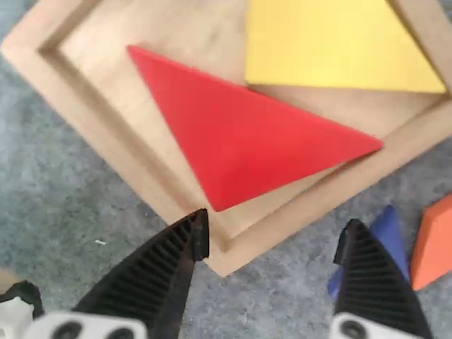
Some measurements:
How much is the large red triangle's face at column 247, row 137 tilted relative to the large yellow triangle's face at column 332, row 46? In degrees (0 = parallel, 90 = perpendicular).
3°
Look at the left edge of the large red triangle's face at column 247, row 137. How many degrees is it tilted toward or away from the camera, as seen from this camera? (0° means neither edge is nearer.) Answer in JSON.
{"direction": "none", "degrees": 0}
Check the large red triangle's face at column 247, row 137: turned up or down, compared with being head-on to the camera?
Down
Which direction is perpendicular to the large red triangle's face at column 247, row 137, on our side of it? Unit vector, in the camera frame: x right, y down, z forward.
(-0.07, 0.36, -0.93)
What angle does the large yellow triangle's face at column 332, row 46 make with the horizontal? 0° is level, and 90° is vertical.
2°
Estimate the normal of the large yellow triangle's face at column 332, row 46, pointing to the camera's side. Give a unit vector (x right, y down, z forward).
(-0.07, 0.32, -0.95)
